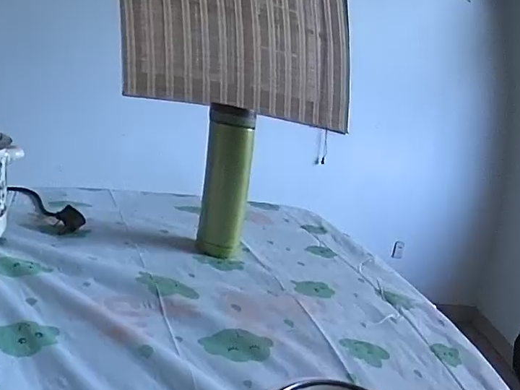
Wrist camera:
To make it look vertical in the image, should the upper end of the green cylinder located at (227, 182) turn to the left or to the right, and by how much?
Turn it to the left by 7°

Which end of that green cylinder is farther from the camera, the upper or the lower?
The lower end

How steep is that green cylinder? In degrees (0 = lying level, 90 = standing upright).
89°

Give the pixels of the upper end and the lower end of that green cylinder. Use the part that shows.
(234, 107) and (215, 256)

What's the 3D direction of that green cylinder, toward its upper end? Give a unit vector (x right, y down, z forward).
x=0.20, y=-0.96, z=-0.18

